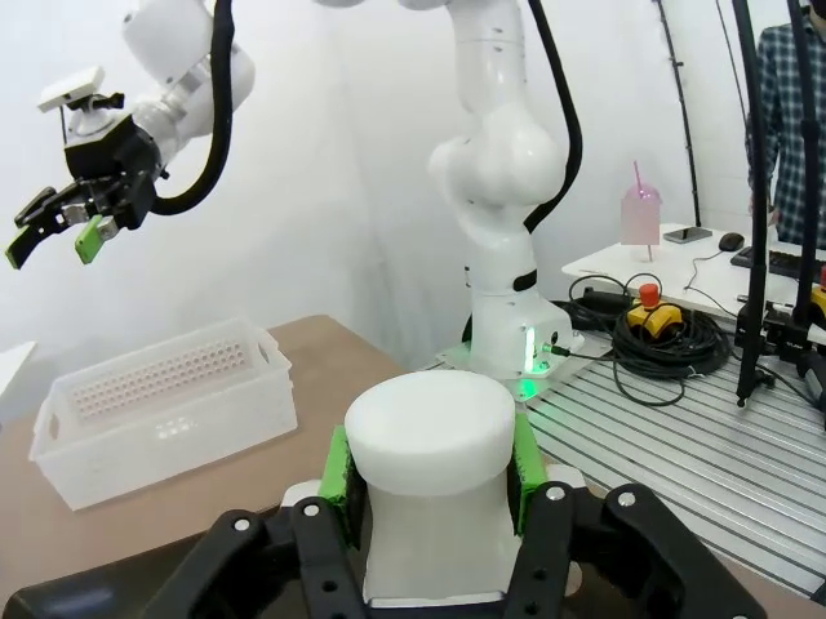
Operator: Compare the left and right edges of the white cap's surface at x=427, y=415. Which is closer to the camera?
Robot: The right edge
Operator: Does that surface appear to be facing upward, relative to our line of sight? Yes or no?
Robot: Yes
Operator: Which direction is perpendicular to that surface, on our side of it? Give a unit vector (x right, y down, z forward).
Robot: (-0.11, -0.93, -0.36)
